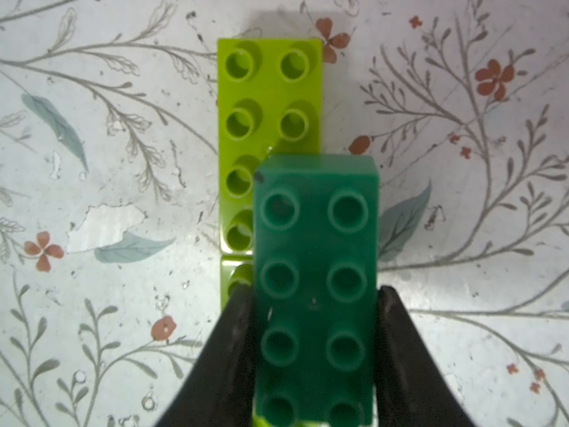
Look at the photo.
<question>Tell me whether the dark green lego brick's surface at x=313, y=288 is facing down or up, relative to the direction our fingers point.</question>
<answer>Up</answer>
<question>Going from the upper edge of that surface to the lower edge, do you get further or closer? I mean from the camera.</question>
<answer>Further</answer>
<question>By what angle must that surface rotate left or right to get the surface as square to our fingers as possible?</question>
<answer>0 degrees</answer>
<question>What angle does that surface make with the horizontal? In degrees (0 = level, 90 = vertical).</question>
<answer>10 degrees</answer>
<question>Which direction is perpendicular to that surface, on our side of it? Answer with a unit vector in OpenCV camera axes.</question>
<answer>(-0.09, 0.19, -0.98)</answer>
